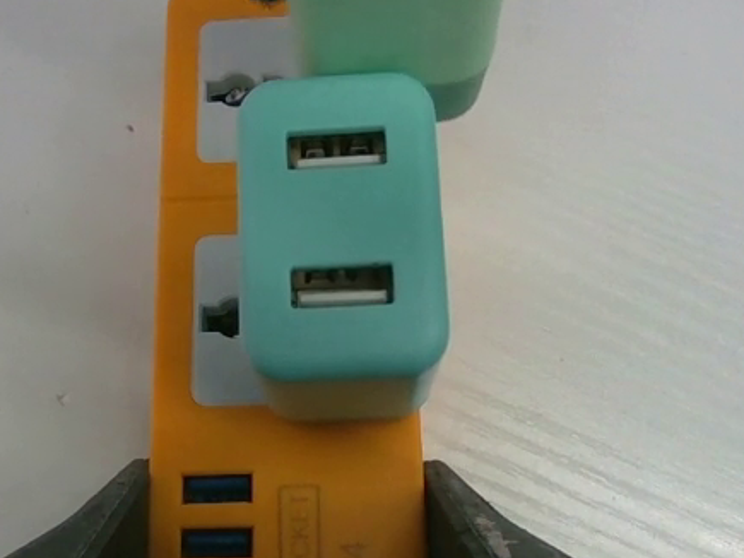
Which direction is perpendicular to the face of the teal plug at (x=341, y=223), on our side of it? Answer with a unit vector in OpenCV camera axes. [0.02, -0.31, -0.95]
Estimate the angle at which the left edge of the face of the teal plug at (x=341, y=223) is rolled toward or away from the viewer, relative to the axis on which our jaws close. away by 4 degrees
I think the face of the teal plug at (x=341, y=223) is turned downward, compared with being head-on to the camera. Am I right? no
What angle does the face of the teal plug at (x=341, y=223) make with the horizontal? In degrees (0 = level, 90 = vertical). 5 degrees
